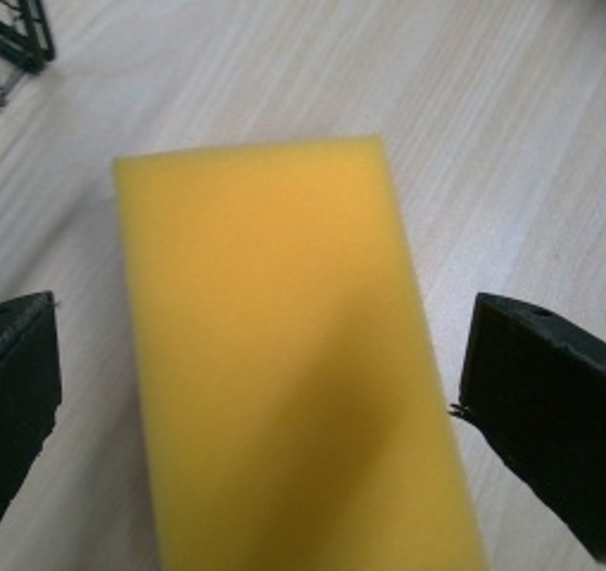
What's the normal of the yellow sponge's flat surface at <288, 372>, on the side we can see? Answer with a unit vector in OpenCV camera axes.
x=0.24, y=-0.21, z=-0.95

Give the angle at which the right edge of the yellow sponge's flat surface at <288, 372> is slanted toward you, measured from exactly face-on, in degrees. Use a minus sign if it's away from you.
-12

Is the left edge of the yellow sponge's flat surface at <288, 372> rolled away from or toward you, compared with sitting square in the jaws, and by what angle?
5° toward me.

